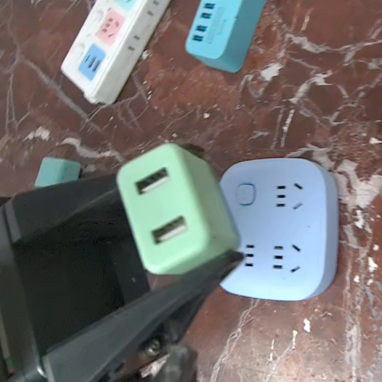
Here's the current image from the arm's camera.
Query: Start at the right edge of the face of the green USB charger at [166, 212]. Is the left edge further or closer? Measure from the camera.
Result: Further
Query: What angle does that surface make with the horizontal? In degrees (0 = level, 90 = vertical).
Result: 17 degrees
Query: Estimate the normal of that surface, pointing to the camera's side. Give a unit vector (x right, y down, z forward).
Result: x=-0.39, y=-0.13, z=-0.91
